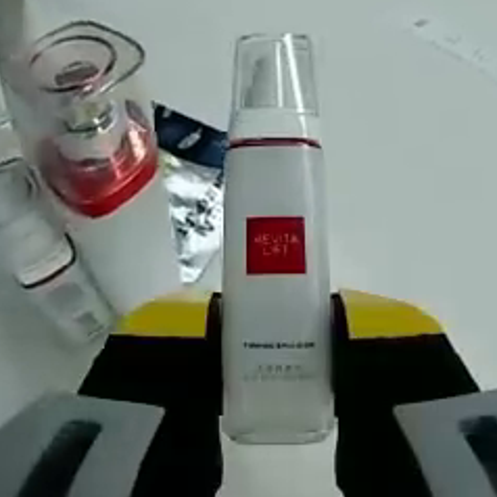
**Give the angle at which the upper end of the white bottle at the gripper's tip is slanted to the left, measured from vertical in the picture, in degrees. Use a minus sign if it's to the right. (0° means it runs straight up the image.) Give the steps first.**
Ends: upper (269, 36); lower (283, 442)
Result: 2

